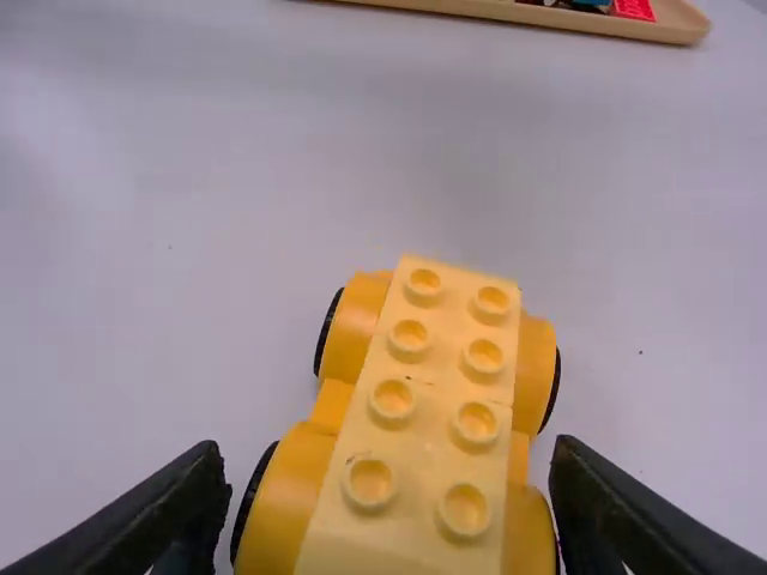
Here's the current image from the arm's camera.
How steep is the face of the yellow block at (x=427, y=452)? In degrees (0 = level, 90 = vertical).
1 degree
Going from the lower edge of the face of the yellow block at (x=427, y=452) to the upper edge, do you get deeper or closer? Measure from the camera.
Deeper
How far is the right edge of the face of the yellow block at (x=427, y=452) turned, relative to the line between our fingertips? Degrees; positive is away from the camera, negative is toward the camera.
8
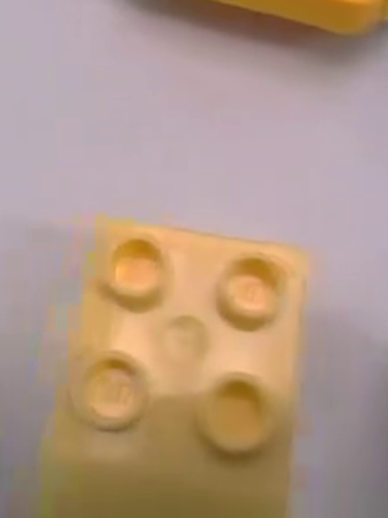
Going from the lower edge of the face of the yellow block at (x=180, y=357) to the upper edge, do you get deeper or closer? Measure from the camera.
Deeper
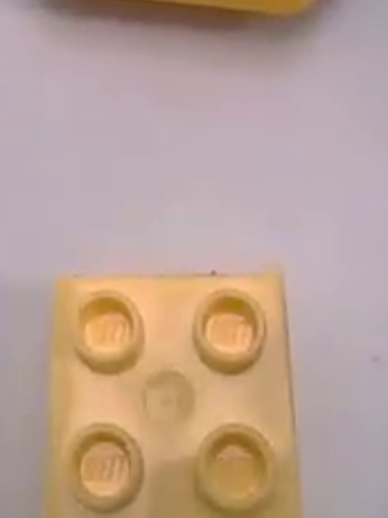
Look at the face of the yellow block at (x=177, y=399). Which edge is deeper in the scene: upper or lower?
The upper edge
